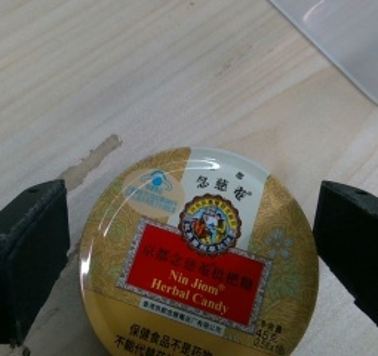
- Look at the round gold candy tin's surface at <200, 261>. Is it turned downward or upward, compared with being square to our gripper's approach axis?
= Up.
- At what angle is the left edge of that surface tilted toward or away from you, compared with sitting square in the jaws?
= 0°.
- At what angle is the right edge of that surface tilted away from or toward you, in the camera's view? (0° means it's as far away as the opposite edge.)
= Away by 7°.
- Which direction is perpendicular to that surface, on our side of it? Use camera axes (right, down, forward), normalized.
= [0.08, -0.22, -0.97]
